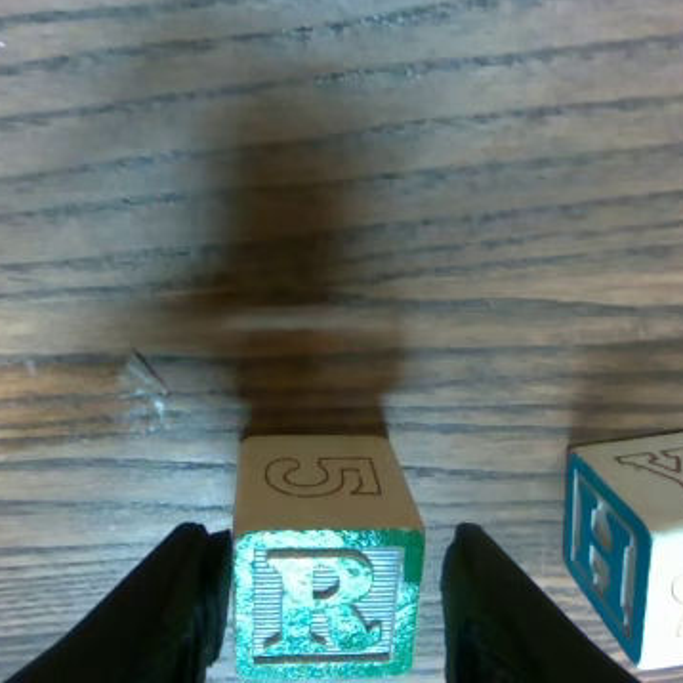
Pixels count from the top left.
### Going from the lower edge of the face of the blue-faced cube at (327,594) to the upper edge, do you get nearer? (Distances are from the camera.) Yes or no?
yes

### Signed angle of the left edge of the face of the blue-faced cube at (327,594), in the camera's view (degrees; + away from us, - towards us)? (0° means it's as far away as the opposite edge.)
-8

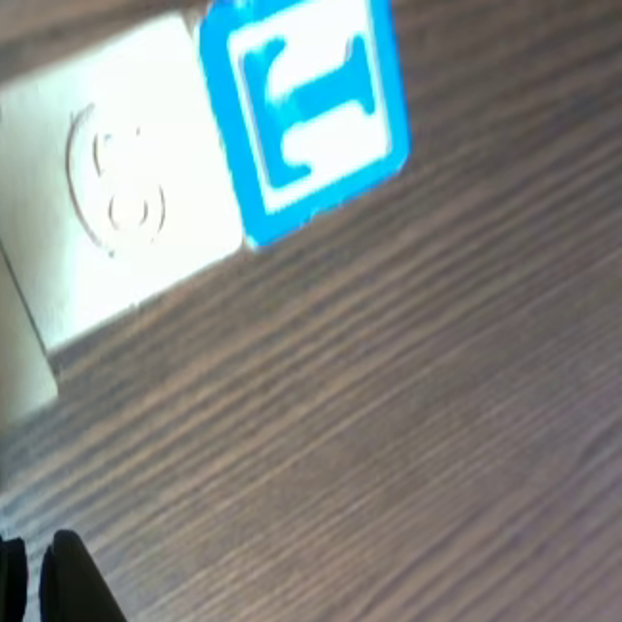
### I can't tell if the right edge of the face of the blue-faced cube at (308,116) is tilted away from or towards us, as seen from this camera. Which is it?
away

